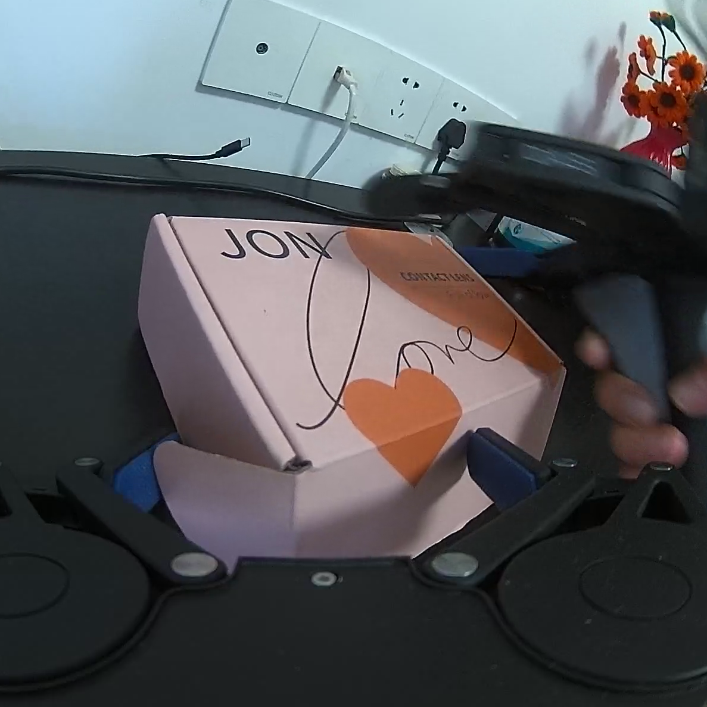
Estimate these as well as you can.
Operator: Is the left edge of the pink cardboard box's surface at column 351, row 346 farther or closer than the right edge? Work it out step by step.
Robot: Normal (right, down, forward): x=0.36, y=-0.67, z=-0.64
Result: Closer.
